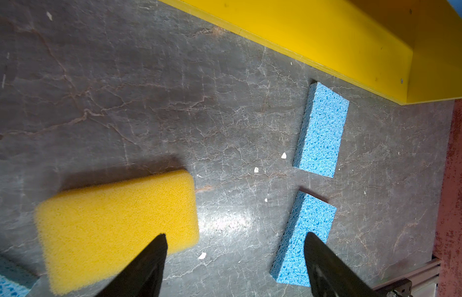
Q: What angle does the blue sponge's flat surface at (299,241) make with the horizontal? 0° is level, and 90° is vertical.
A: 0°.
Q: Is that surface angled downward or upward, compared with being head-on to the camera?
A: Down.
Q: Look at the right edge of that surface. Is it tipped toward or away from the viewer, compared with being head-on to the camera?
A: Away.
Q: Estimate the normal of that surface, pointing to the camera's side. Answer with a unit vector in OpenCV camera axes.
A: (0.38, 0.07, -0.92)
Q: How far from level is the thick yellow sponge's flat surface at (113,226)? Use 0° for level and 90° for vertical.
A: 1°.
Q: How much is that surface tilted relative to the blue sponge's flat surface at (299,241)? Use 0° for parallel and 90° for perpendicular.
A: 1°.
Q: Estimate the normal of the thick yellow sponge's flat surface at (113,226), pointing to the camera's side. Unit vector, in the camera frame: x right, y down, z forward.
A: (0.39, 0.05, -0.92)
